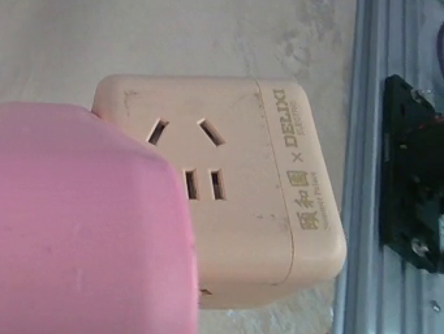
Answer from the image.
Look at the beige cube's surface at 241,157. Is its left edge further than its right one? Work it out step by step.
Normal (right, down, forward): (0.34, -0.42, -0.84)
Result: no
